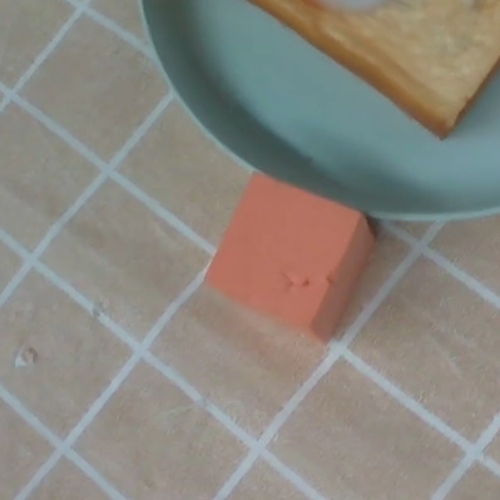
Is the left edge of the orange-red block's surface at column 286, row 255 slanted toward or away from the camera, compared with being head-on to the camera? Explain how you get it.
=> Normal (right, down, forward): (-0.20, -0.18, -0.96)
Result: Away
